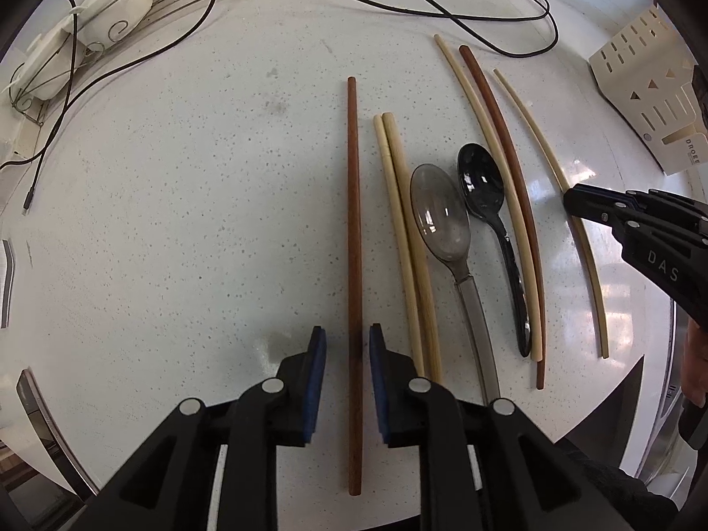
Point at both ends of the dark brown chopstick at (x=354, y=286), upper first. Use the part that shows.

(x=351, y=77) and (x=356, y=495)

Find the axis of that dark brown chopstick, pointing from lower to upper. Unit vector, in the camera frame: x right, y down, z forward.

x=-0.01, y=-1.00, z=0.06

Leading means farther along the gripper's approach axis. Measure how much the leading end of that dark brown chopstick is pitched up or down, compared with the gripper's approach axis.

72 degrees up

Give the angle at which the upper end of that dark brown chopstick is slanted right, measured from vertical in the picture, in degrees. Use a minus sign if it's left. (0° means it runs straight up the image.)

-1

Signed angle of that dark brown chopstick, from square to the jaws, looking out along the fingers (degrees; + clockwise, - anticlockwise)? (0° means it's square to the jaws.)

-1

